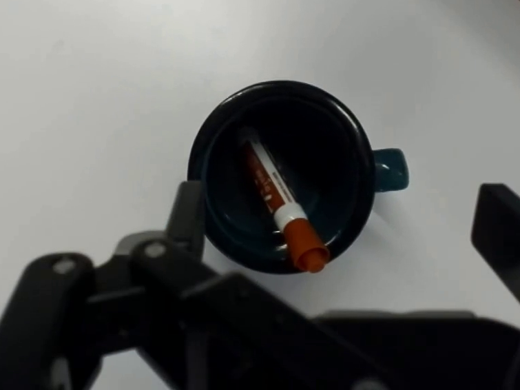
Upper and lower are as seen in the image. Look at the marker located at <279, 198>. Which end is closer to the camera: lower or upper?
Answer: Lower.
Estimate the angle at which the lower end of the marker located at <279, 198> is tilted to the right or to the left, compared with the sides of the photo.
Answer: 29 degrees right.
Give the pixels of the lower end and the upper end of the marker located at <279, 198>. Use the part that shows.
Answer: <319, 271> and <240, 129>
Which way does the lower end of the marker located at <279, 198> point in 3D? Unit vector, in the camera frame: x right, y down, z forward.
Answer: [0.33, 0.64, -0.69]
